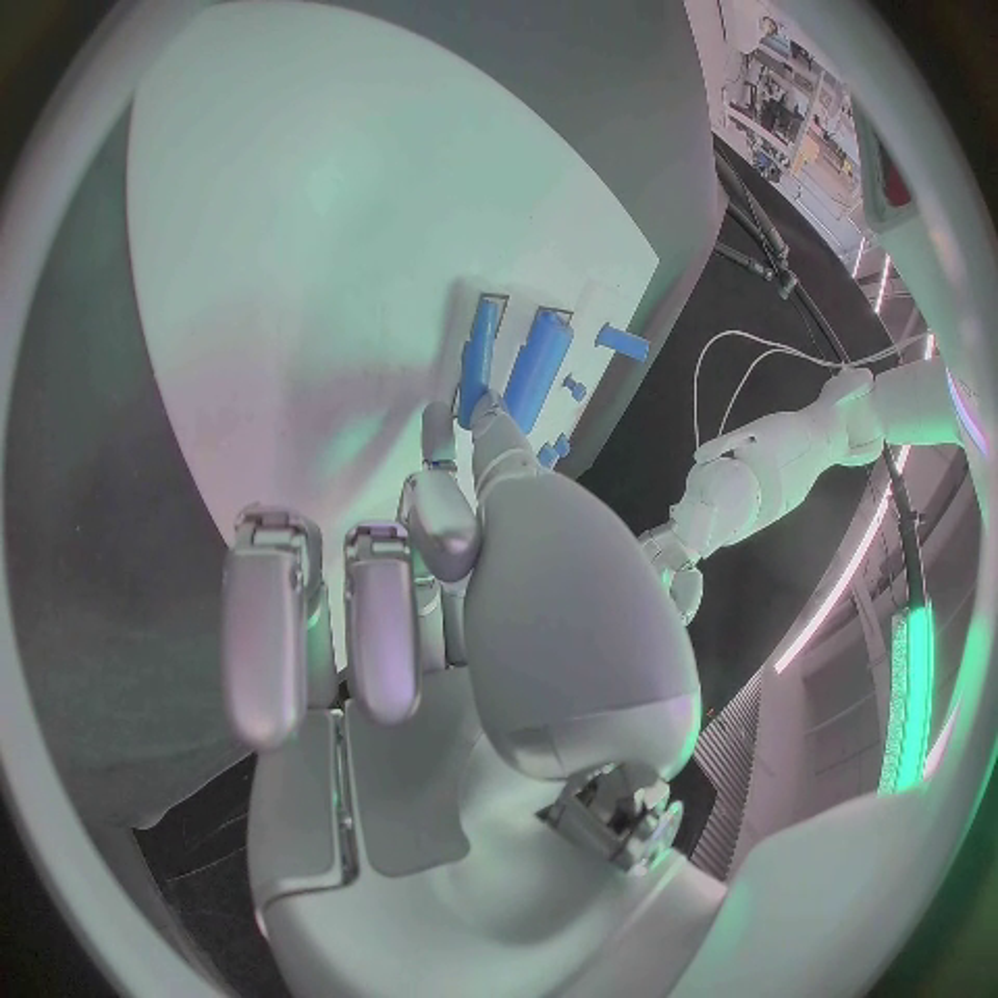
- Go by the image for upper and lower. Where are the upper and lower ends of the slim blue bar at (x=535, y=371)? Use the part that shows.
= (x=557, y=314) and (x=514, y=427)
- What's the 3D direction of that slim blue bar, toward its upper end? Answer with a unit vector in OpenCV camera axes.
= x=0.34, y=-0.64, z=-0.69
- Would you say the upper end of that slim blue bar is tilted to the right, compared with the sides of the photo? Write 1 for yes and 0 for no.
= 1
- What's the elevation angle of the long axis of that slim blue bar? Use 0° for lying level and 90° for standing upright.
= 0 degrees
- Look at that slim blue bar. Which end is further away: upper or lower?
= lower
